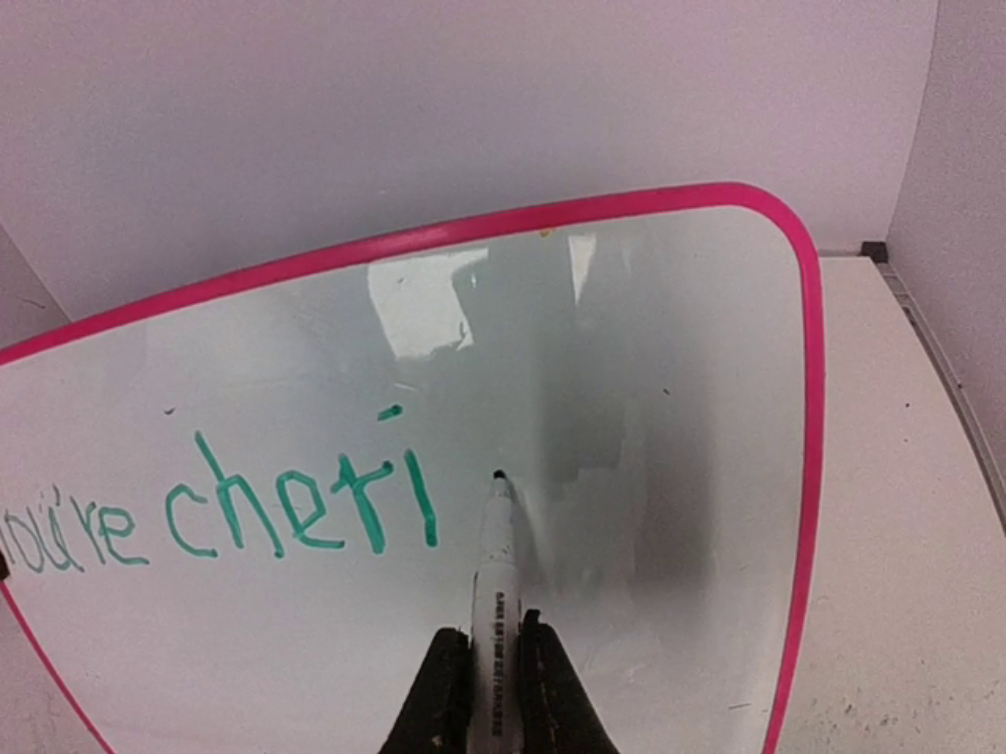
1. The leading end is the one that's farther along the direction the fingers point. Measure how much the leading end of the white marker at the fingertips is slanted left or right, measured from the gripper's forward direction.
1° right
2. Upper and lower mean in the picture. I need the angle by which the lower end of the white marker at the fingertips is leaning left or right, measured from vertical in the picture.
2° left
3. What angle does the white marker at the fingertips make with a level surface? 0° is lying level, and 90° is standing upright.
29°
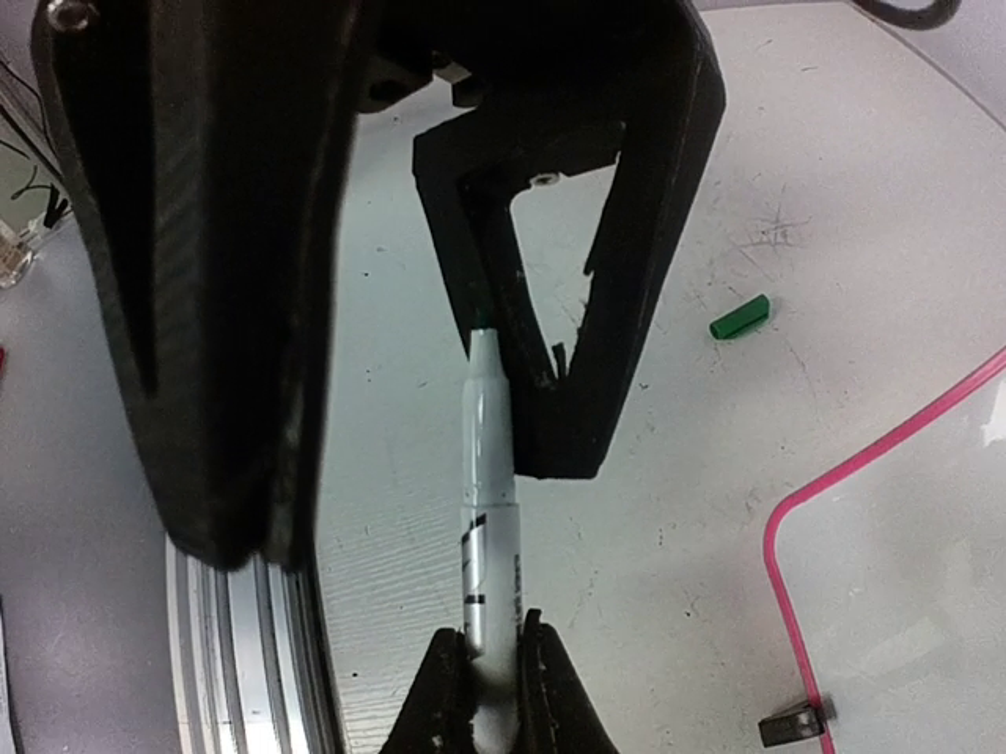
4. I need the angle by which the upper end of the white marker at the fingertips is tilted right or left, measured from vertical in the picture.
1° left
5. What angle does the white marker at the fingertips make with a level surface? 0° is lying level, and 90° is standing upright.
14°
